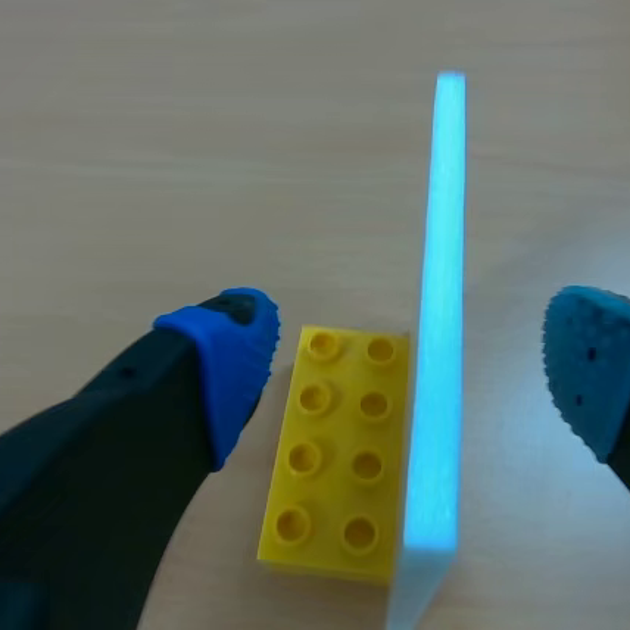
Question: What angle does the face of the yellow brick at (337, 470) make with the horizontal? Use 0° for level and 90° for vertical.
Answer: 4 degrees

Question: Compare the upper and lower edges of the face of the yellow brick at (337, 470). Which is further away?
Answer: upper

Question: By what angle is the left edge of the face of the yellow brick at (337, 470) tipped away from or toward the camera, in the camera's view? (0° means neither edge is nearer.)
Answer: 6 degrees away

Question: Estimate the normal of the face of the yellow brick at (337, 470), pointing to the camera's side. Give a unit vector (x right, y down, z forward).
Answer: x=-0.13, y=-0.52, z=-0.85

